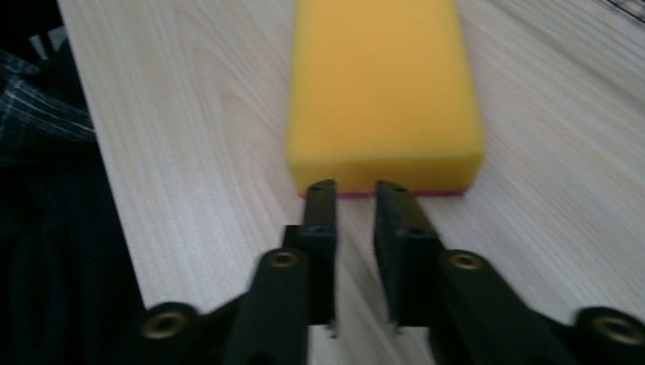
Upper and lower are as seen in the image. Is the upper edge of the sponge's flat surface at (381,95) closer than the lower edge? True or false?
False.
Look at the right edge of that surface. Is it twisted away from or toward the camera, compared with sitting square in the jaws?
Toward.
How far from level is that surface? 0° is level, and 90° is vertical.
1 degree.
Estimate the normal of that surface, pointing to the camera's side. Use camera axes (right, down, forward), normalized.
[-0.14, -0.40, -0.91]
